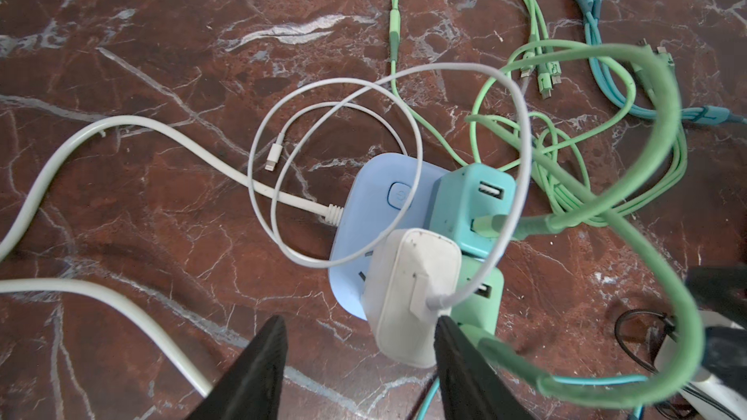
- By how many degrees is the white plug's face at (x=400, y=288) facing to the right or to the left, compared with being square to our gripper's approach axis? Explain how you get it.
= Normal (right, down, forward): (0.13, -0.12, -0.98)
Fingers: (-0.05, -0.54, 0.84)
Result: right by 5 deg
